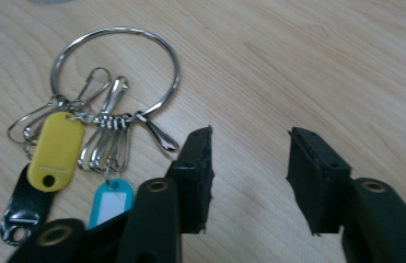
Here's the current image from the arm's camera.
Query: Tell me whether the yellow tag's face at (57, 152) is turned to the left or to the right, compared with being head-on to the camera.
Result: right
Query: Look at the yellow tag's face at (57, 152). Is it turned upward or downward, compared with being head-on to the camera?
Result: up
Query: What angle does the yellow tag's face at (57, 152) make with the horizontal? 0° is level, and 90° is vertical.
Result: 43°
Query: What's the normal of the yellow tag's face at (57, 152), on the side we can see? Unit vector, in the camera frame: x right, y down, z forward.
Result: x=0.68, y=-0.25, z=-0.69
